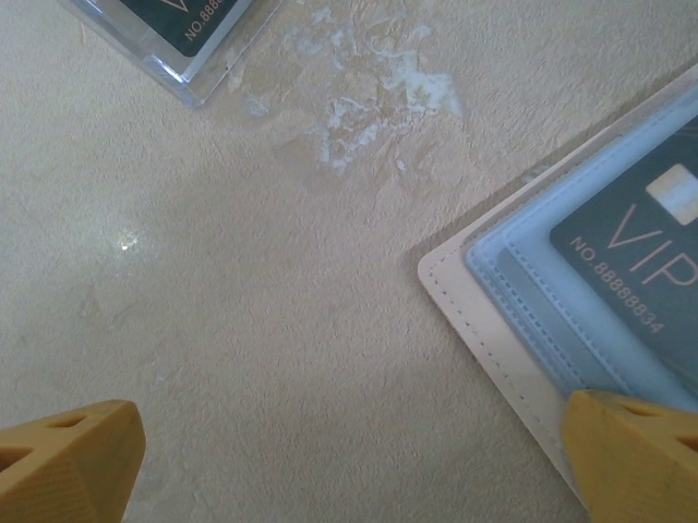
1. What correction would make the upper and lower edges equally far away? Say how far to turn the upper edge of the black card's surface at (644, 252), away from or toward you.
turn it 10° toward me
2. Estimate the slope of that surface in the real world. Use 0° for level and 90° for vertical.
1°
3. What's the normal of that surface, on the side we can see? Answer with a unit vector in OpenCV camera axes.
x=-0.23, y=-0.14, z=-0.96
